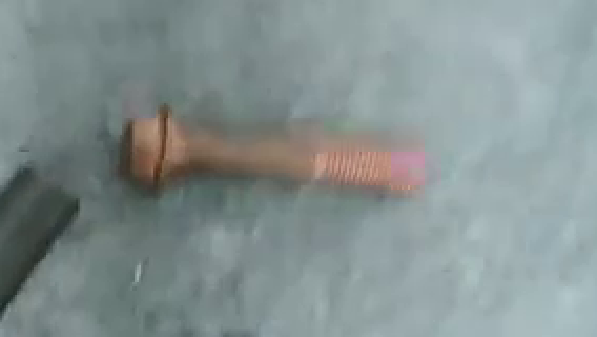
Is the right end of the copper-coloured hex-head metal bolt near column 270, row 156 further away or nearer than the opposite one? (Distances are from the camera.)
Further away
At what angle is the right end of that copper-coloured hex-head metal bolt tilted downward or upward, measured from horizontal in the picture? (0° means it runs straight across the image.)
3 degrees down
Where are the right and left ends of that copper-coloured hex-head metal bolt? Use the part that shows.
column 427, row 166 and column 123, row 148
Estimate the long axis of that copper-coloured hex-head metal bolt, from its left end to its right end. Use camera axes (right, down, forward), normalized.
(0.91, 0.09, 0.40)
